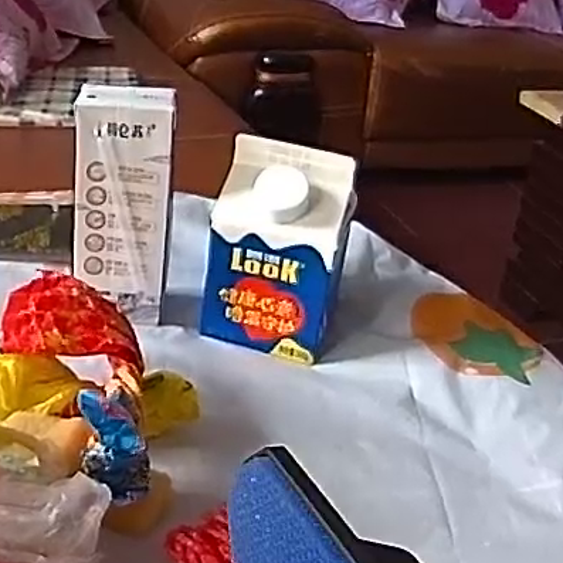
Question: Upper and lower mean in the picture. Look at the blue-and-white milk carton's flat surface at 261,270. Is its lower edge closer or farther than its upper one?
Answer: Farther

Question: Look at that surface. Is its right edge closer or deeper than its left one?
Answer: Closer

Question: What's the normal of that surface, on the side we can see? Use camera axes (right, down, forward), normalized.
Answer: [-0.23, 0.41, -0.88]

